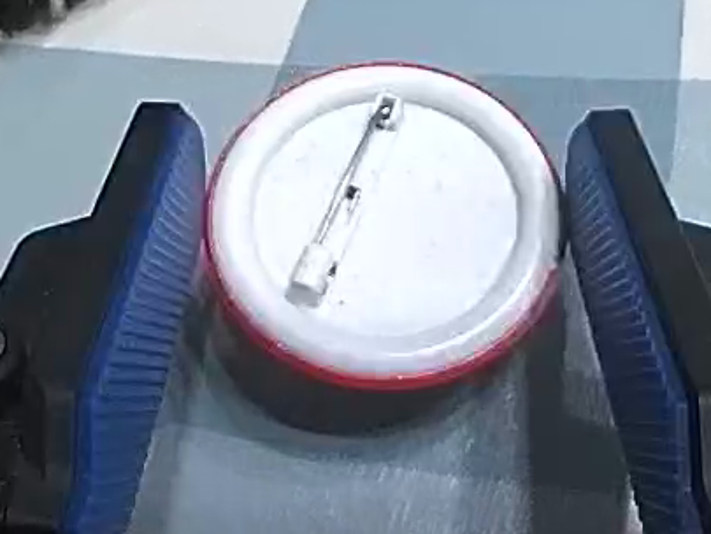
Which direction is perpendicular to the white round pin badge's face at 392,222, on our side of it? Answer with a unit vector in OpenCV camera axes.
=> (-0.05, -0.31, -0.95)
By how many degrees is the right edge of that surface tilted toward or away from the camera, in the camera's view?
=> toward the camera by 1°
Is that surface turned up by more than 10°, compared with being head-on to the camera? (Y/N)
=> Y
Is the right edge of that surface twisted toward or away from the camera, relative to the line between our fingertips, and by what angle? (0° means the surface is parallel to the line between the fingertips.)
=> toward the camera by 1°
